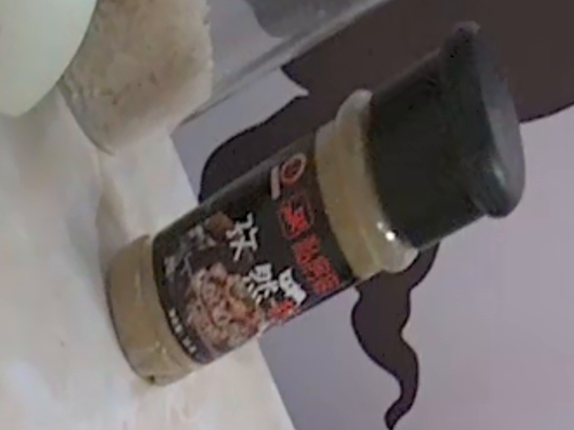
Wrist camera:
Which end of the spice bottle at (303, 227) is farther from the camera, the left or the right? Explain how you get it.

Ends: left (118, 334); right (515, 105)
Axis, right to left (right, down, forward): x=-0.87, y=0.39, z=0.30
Result: Left.

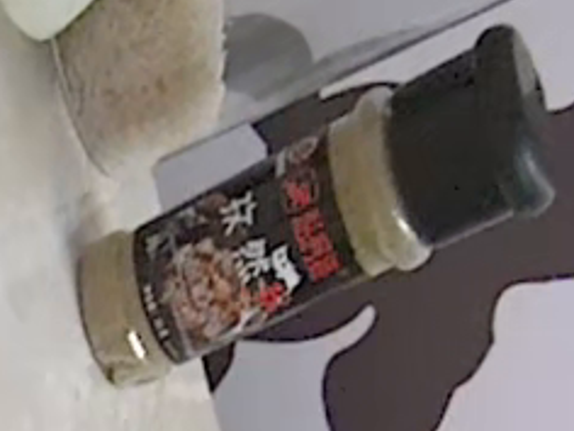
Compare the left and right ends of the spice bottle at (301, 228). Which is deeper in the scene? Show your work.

Ends: right (543, 102); left (88, 339)
Axis, left to right (right, down, forward): x=0.89, y=-0.37, z=-0.25
Result: Left.

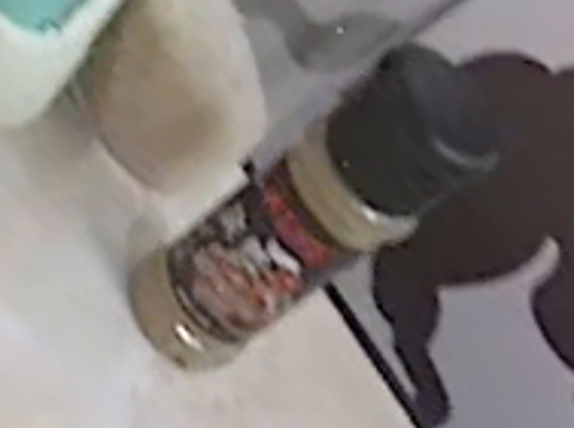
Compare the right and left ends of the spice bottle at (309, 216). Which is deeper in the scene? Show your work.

Ends: right (480, 88); left (148, 336)
Axis, left to right (right, down, forward): x=0.71, y=-0.52, z=-0.48
Result: Left.

